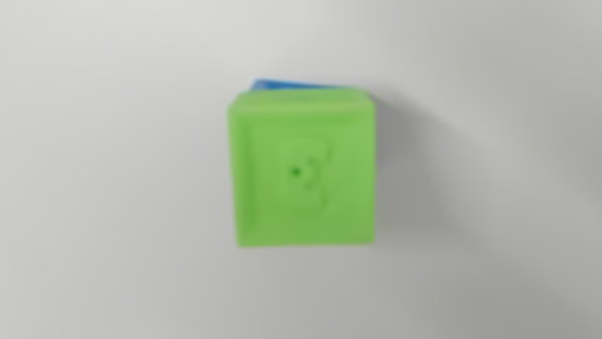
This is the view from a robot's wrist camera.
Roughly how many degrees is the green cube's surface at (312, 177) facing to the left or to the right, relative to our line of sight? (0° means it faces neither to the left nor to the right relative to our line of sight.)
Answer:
3° right
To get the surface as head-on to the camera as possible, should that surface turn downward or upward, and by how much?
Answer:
turn it 12° up
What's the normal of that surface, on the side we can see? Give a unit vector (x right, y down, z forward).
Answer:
(0.04, 0.19, -0.98)
